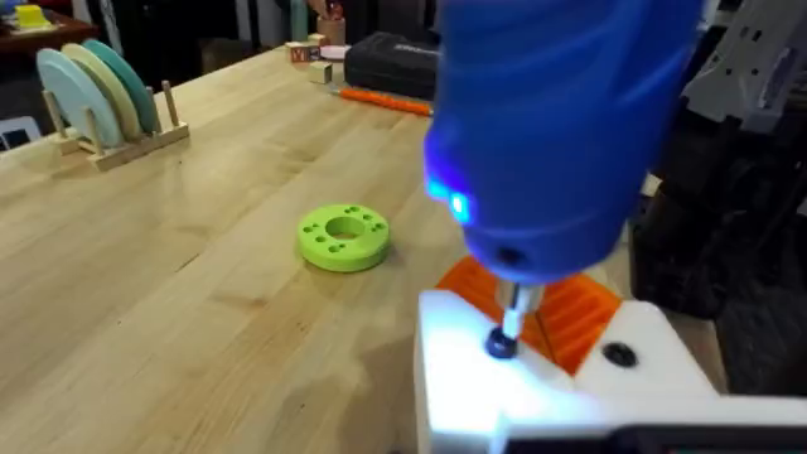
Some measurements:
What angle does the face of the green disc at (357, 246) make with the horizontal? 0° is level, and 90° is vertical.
0 deg
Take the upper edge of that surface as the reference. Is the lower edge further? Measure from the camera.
No
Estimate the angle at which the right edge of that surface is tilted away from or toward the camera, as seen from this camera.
Away from the camera by 3 deg
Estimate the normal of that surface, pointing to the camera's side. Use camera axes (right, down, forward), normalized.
(0.09, -0.80, -0.59)
